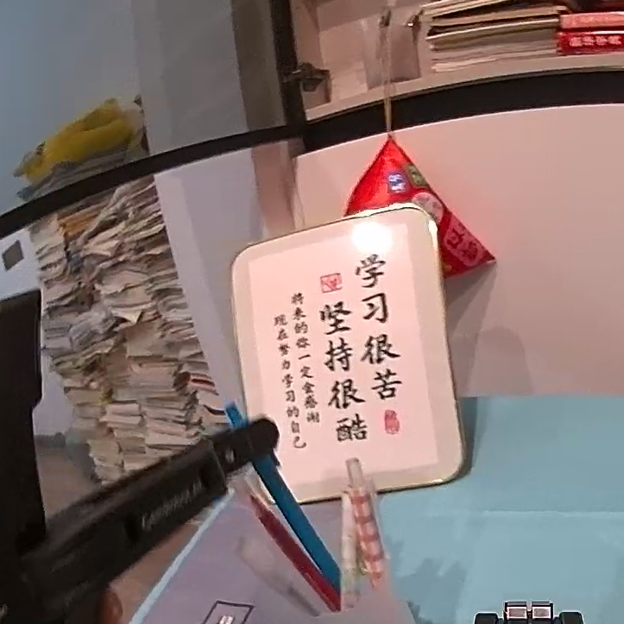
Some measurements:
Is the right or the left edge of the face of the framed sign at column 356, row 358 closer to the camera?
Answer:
the right edge
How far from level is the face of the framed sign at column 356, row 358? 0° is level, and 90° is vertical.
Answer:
64°
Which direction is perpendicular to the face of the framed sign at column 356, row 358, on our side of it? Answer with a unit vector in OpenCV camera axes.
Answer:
[-0.35, -0.12, -0.93]
